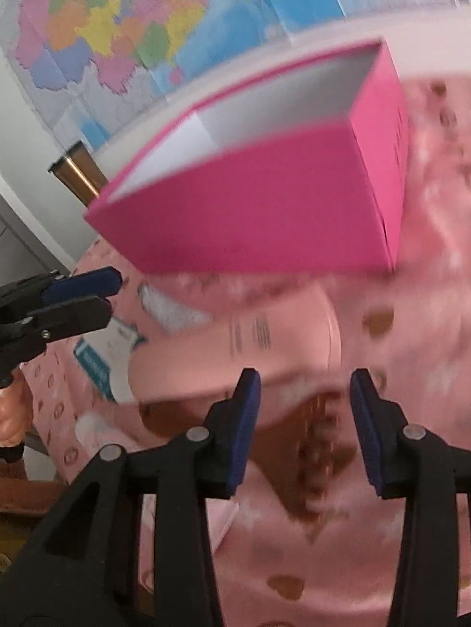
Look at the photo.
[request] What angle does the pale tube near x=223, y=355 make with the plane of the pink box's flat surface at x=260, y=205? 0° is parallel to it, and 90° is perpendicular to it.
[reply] 30°
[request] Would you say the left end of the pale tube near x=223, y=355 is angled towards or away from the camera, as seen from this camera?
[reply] away from the camera
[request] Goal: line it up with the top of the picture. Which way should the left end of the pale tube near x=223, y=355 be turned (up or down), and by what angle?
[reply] turn it up by 16°
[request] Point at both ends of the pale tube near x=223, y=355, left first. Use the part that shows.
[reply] x=111, y=386 and x=337, y=320
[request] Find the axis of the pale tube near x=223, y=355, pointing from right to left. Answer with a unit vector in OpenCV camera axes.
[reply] [-0.91, 0.30, 0.29]
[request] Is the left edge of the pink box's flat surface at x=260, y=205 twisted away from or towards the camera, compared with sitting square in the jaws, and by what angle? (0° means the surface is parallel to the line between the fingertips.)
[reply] away from the camera by 17°
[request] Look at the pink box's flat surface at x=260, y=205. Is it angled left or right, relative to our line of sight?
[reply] left
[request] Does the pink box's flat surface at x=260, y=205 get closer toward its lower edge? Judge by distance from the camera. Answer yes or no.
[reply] no
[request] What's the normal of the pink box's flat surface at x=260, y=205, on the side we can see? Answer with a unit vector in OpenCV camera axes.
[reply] [-0.38, 0.86, -0.34]
